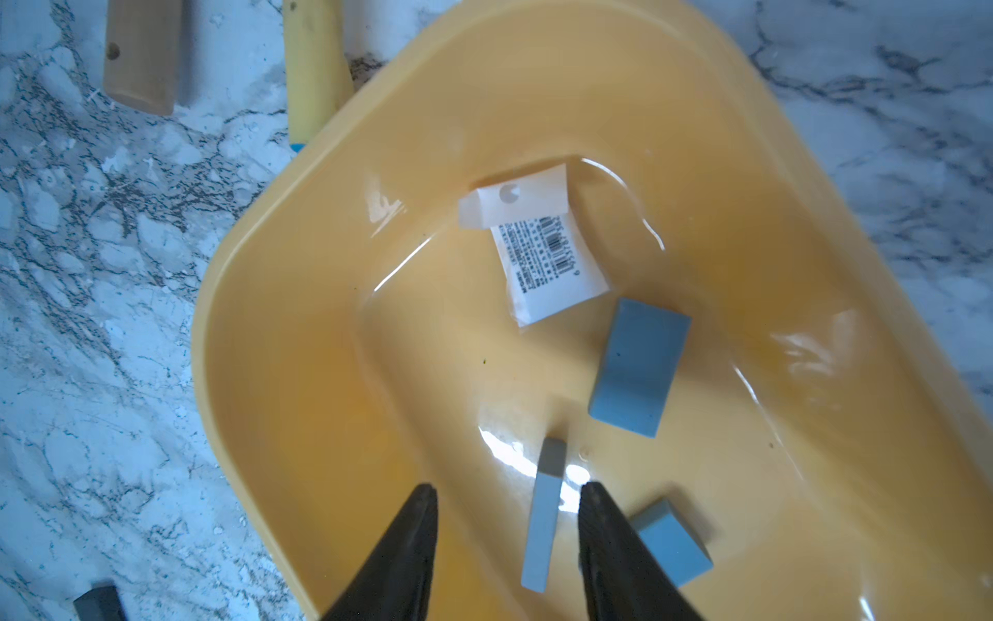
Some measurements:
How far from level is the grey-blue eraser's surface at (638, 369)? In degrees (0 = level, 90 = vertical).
1 degree
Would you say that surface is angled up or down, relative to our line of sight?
down
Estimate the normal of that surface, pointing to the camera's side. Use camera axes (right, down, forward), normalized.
[-0.23, 0.12, -0.97]
